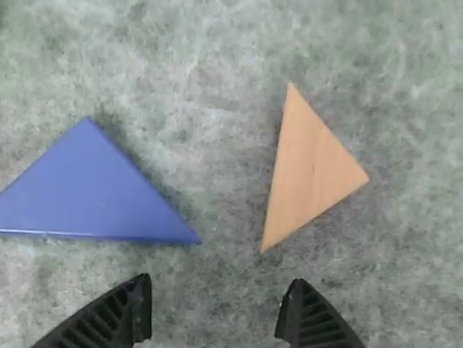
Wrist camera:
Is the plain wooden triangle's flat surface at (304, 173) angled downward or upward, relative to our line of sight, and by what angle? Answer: 8° upward
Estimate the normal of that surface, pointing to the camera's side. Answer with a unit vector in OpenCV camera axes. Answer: [0.02, -0.14, -0.99]
